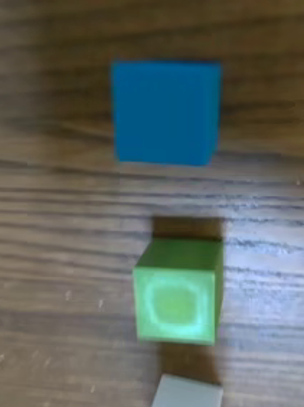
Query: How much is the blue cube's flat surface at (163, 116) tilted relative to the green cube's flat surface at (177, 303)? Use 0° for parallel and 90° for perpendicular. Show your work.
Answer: Normal (right, down, forward): x=-0.25, y=0.24, z=-0.94
Other normal: x=-0.26, y=0.22, z=-0.94
Result: 1 deg
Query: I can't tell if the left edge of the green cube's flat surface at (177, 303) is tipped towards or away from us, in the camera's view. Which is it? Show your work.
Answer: Normal (right, down, forward): x=-0.26, y=0.22, z=-0.94
Result: Away
